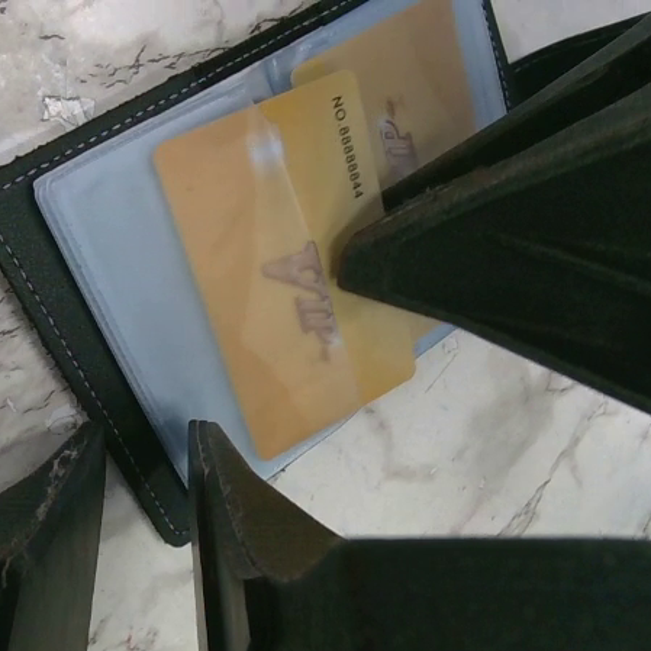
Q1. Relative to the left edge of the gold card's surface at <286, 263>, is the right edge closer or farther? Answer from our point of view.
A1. Farther

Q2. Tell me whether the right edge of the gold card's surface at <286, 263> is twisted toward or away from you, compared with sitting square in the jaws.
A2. Away

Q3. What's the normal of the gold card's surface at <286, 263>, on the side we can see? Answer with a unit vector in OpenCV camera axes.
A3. (0.54, 0.20, -0.81)

